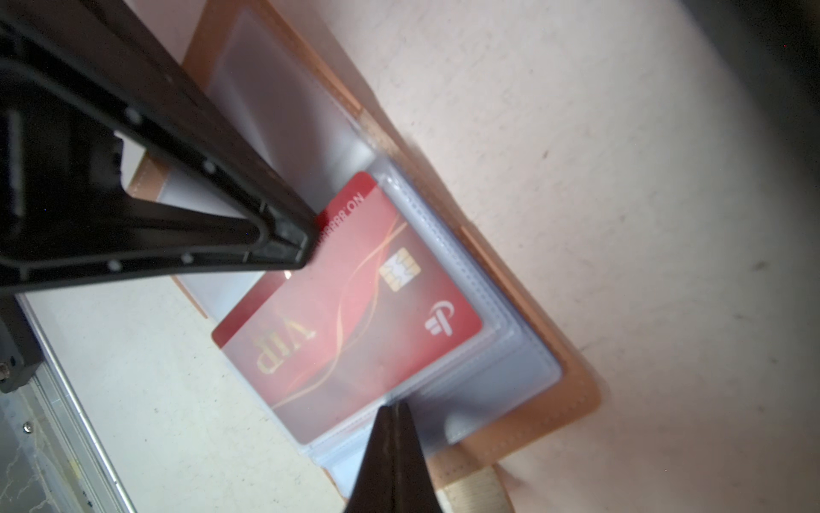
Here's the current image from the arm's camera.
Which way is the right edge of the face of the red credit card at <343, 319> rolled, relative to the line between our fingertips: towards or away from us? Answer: towards us
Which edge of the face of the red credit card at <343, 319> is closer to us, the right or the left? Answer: the right edge
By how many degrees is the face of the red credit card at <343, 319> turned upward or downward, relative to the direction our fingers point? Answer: 14° upward
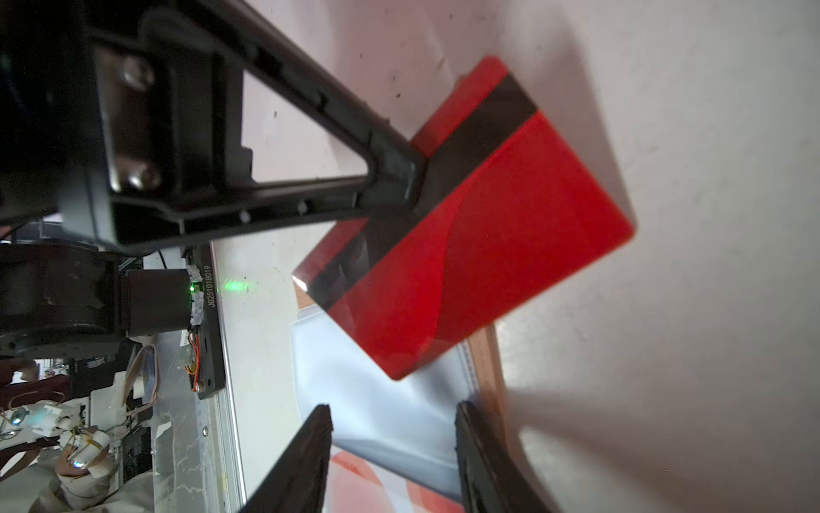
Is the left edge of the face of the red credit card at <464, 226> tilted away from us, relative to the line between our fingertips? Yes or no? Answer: yes
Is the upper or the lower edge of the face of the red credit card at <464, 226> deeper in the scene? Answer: the lower edge
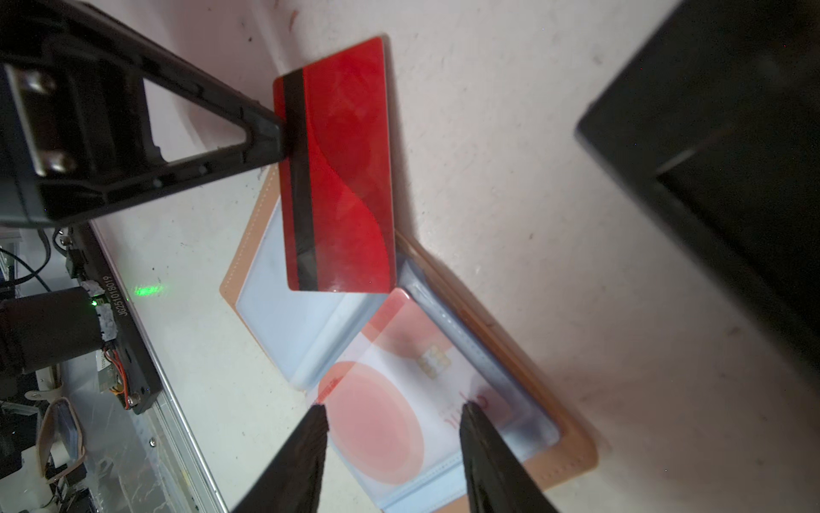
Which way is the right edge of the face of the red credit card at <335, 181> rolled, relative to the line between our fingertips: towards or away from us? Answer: towards us
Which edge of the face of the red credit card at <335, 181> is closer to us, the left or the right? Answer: the right edge
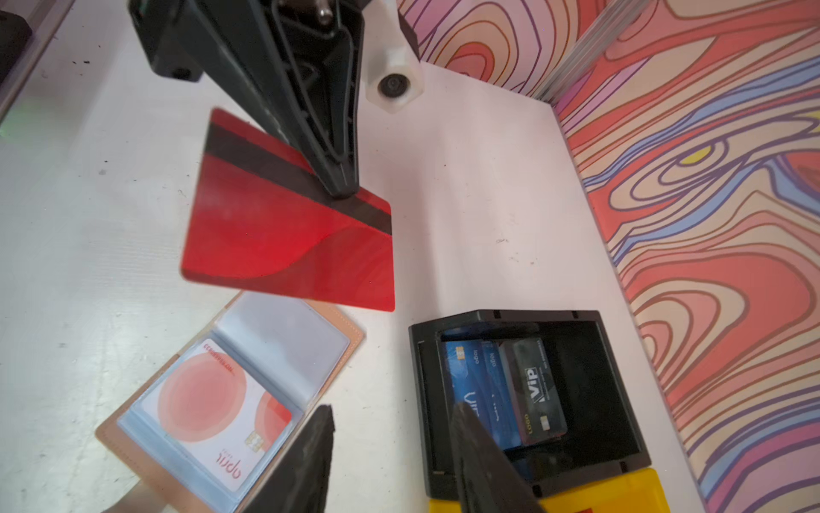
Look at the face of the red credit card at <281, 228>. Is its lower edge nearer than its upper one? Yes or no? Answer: yes
